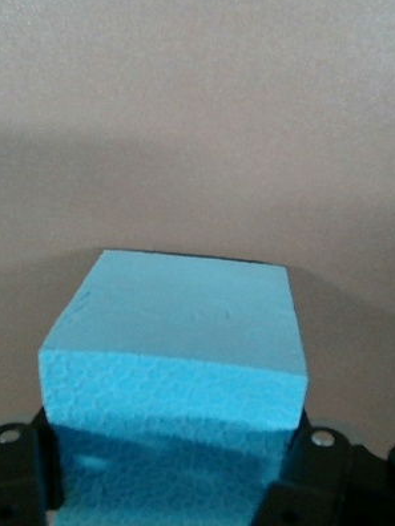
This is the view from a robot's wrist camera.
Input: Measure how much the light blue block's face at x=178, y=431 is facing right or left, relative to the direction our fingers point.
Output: 3 degrees left
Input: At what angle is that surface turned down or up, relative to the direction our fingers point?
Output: 11 degrees down
